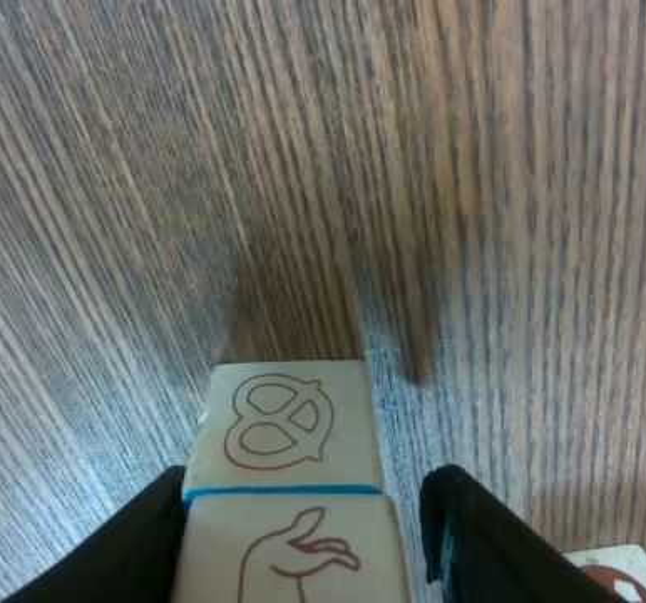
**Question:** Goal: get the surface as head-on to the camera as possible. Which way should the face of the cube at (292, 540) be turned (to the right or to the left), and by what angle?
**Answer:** Turn it to the right by 7°

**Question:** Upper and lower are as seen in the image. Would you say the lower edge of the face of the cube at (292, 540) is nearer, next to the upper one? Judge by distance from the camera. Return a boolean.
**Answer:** True

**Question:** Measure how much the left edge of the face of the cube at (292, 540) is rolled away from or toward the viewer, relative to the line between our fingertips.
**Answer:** Away from the viewer by 4°

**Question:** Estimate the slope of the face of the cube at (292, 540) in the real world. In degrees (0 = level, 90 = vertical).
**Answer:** 86°

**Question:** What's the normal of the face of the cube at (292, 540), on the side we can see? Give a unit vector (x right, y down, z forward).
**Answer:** [-0.06, -0.83, -0.56]

